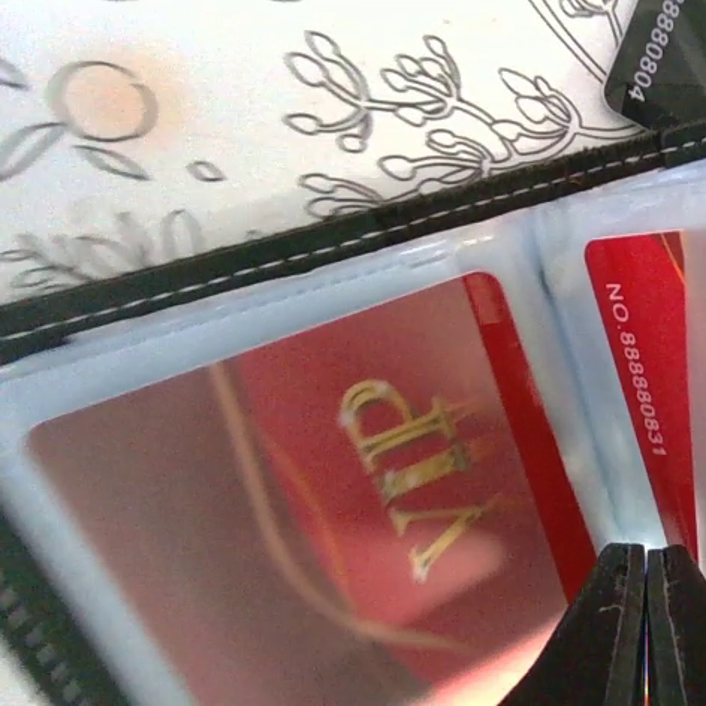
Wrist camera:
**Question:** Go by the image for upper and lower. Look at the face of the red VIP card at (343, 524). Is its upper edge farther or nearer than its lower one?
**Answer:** nearer

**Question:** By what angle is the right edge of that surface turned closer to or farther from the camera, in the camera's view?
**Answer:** 1 degree farther

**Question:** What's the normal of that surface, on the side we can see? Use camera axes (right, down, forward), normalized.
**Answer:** [0.00, 0.20, -0.98]

